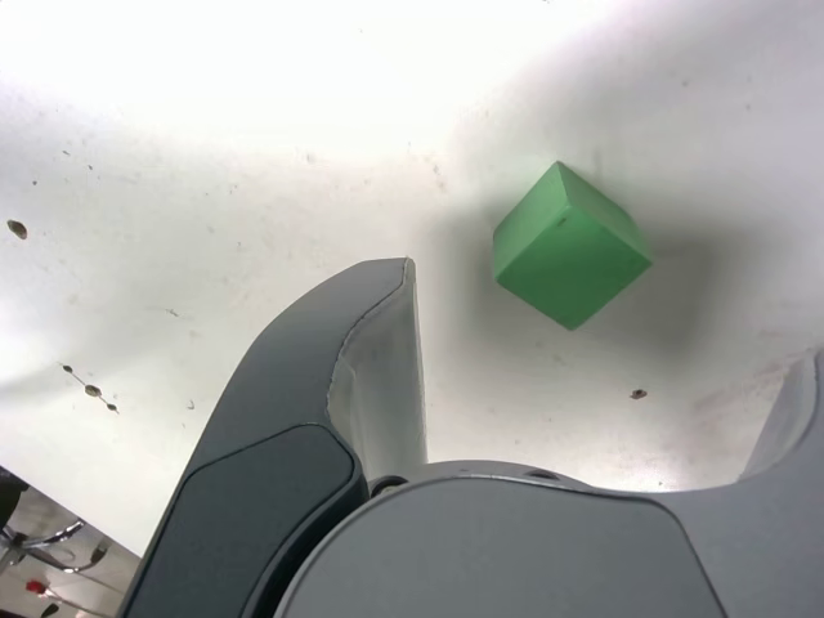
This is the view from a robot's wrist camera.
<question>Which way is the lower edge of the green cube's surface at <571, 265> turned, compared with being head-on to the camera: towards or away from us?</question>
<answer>Away.</answer>
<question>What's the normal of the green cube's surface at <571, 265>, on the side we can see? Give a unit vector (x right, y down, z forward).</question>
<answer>x=-0.12, y=0.58, z=-0.81</answer>
